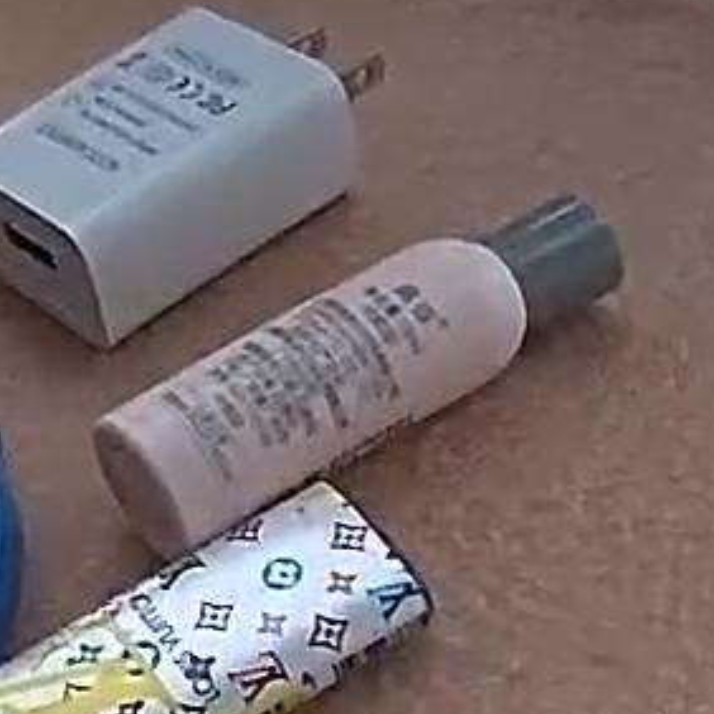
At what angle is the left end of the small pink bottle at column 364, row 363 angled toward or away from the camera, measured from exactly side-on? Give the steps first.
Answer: Ends: left column 119, row 504; right column 615, row 233
Axis, right to left (right, down, forward): (-0.78, 0.43, -0.46)
Result: toward the camera by 28 deg
